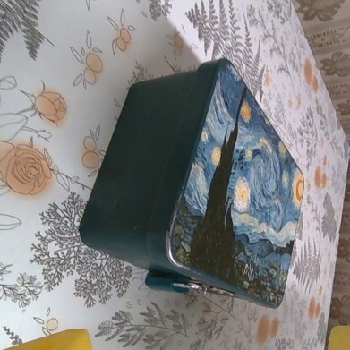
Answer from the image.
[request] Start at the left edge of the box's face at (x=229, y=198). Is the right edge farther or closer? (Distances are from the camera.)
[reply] farther
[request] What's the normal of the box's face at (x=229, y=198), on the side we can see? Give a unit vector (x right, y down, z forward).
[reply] x=0.77, y=-0.01, z=-0.63
